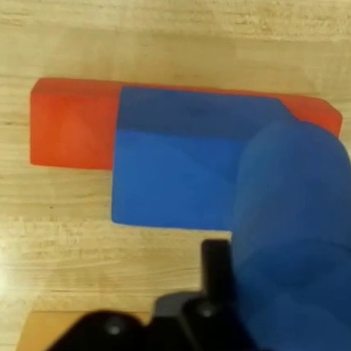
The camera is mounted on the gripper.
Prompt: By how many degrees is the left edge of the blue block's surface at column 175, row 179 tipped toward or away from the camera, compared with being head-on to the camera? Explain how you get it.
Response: Normal (right, down, forward): (0.00, 0.32, -0.95)
Result: 0 degrees

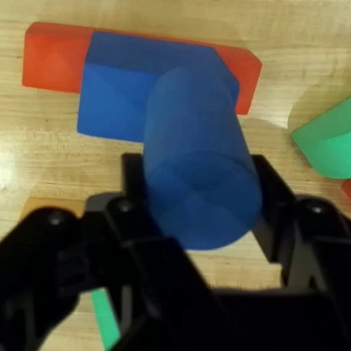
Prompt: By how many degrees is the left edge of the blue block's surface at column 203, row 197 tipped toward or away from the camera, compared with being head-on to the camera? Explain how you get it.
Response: Normal (right, down, forward): (0.03, 0.30, -0.95)
Result: Toward the camera by 5 degrees

